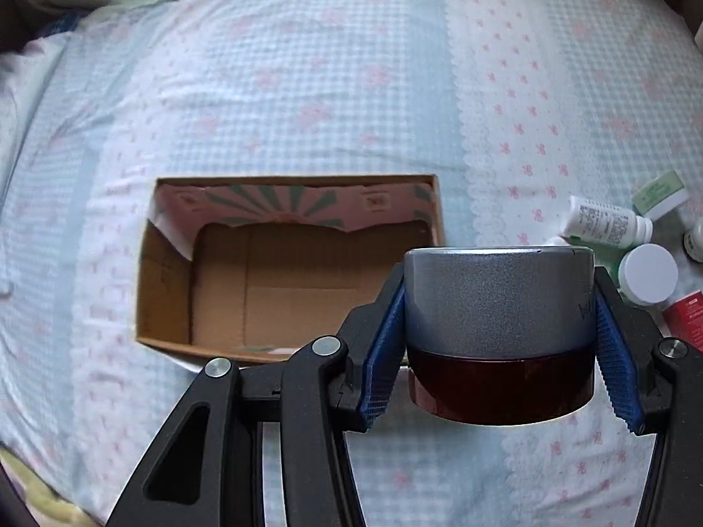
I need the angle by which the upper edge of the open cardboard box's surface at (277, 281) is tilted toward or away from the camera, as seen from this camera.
Away from the camera by 13 deg.
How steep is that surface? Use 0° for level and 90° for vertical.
2 deg.
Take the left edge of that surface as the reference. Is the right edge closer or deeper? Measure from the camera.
Closer.
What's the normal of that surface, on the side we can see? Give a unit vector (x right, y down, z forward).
x=-0.15, y=-0.25, z=-0.96
